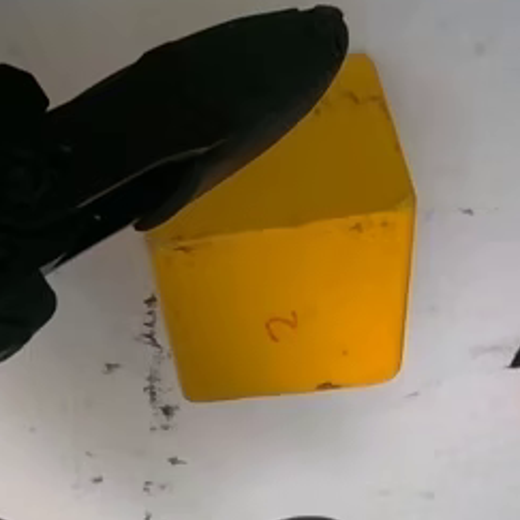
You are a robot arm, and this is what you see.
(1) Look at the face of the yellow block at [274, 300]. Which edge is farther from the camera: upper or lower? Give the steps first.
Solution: Normal (right, down, forward): [0.10, 0.66, -0.75]
Result: Lower.
